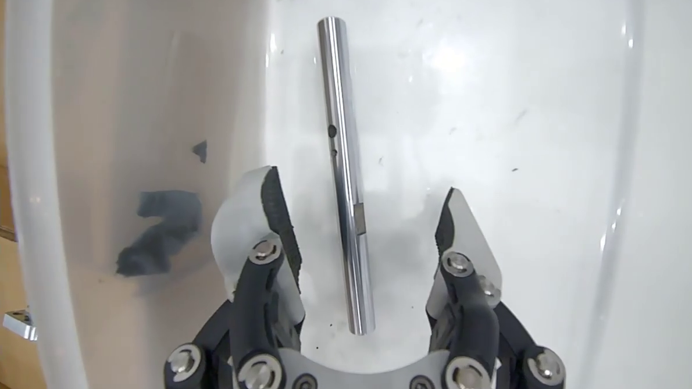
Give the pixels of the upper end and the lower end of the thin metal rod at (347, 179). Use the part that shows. (330, 16) and (364, 335)
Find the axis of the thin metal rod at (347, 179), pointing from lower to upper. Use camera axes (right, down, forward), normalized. (-0.11, -0.99, -0.10)
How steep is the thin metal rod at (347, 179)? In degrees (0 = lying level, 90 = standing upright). 1 deg.
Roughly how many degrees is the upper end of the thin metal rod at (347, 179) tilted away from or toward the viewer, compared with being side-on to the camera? 4 deg toward.
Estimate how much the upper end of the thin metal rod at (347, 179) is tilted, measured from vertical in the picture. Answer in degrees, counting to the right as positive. -6
